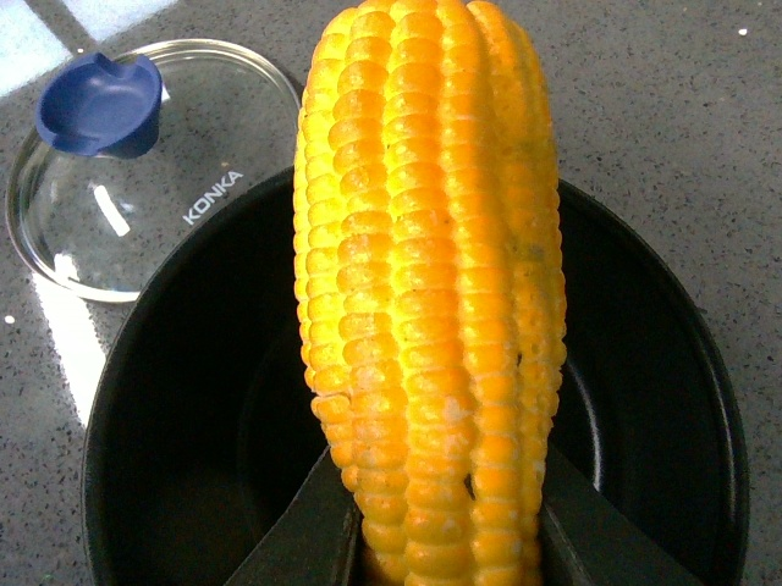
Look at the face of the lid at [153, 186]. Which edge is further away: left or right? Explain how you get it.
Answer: Normal (right, down, forward): (-0.08, -0.38, -0.92)
Result: The left edge
